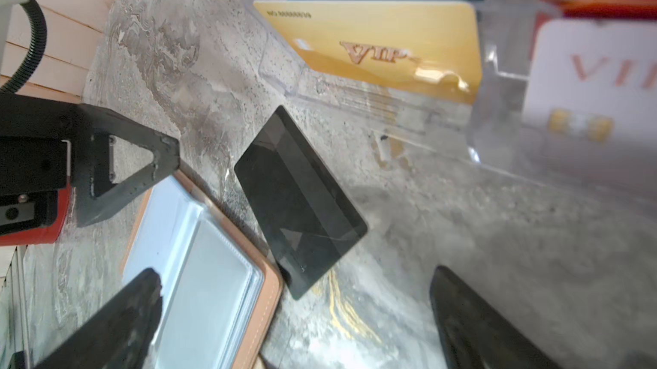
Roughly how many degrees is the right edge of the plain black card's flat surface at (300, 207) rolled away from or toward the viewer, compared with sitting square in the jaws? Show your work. Normal (right, down, forward): [-0.54, -0.06, -0.84]
Line between the fingertips: [0.99, -0.02, 0.12]
Result: Toward by 40°
